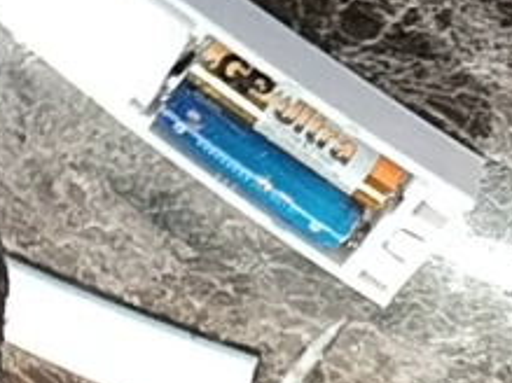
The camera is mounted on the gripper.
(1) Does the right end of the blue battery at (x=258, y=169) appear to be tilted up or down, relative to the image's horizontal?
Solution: down
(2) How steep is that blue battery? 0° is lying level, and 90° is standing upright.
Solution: 0 degrees
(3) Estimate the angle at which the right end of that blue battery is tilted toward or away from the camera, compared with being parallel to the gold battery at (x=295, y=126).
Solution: away from the camera by 1 degree
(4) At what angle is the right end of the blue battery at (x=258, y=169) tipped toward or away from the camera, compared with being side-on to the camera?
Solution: toward the camera by 2 degrees
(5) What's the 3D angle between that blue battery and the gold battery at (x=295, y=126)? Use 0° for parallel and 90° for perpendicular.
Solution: 2 degrees
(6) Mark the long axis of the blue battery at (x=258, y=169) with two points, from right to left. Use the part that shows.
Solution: (x=354, y=232) and (x=163, y=102)
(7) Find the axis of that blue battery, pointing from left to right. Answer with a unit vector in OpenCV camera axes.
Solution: [0.82, 0.57, -0.02]
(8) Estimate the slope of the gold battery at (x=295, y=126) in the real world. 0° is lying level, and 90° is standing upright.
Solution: 1 degree
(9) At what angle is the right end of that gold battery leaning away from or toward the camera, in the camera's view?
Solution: toward the camera by 2 degrees
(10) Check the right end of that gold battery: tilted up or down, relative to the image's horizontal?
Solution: down
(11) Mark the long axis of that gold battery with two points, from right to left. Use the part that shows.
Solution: (x=397, y=196) and (x=196, y=54)
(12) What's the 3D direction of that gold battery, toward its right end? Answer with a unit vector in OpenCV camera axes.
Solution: [0.80, 0.60, -0.03]
